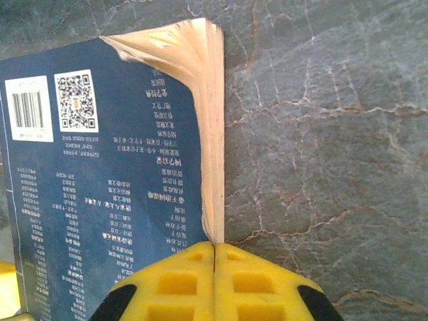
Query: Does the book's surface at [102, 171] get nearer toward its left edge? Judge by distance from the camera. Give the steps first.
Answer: Normal (right, down, forward): (-0.43, 0.13, -0.89)
Result: No.
